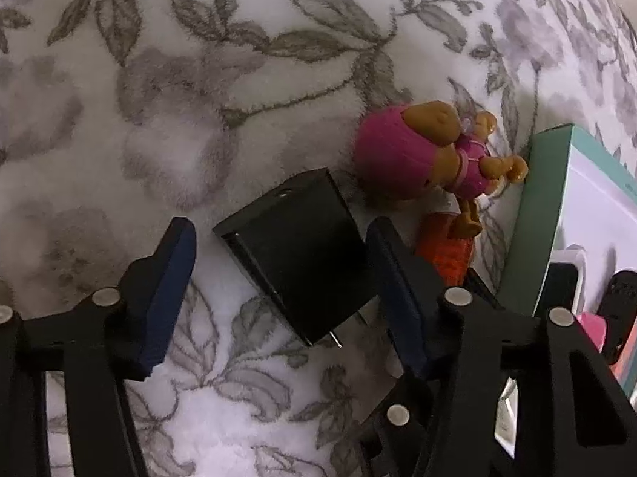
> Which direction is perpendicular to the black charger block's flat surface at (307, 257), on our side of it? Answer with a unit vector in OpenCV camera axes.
[0.37, 0.20, -0.91]
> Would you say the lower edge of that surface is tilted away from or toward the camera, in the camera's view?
away from the camera
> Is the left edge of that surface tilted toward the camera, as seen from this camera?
yes
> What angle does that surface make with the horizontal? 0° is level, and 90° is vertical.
8 degrees
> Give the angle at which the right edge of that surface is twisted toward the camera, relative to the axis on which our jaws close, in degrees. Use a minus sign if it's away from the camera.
-15
